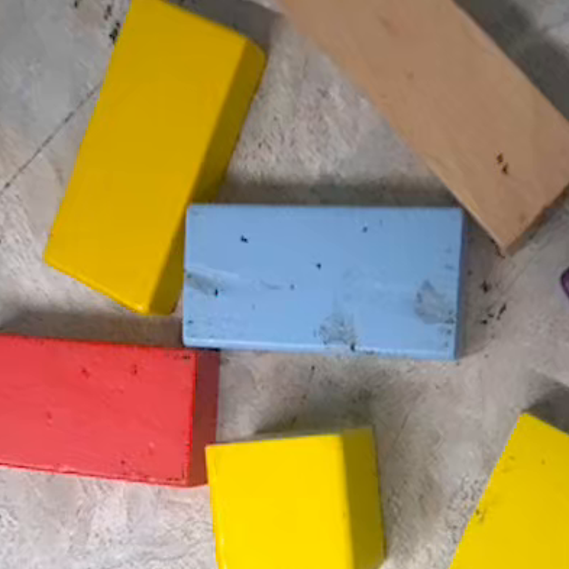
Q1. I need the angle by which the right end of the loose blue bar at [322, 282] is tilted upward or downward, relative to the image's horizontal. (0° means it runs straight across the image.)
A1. Downward by 3°

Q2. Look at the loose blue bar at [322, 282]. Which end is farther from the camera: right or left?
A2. The left end

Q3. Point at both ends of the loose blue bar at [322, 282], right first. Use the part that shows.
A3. [466, 289] and [179, 274]

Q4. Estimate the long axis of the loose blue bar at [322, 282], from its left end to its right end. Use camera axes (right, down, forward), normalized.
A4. x=0.97, y=0.04, z=-0.26

